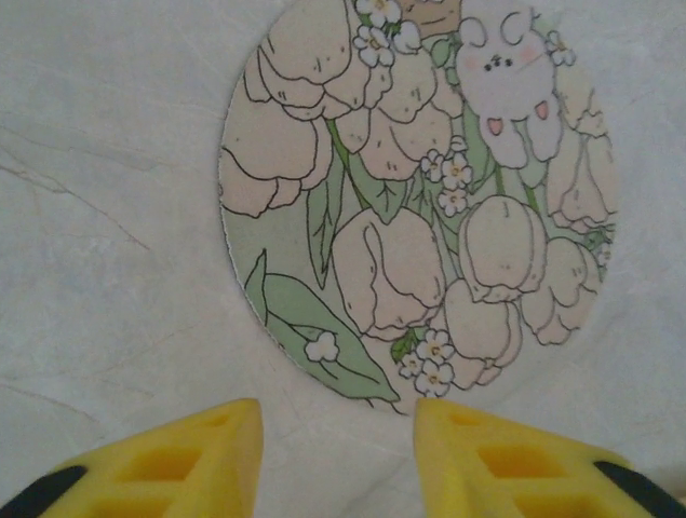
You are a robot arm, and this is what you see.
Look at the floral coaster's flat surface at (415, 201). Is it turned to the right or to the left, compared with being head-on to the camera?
To the right
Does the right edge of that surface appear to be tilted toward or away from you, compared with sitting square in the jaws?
Away from me
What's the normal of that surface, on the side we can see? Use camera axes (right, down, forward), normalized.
(0.35, -0.01, -0.94)
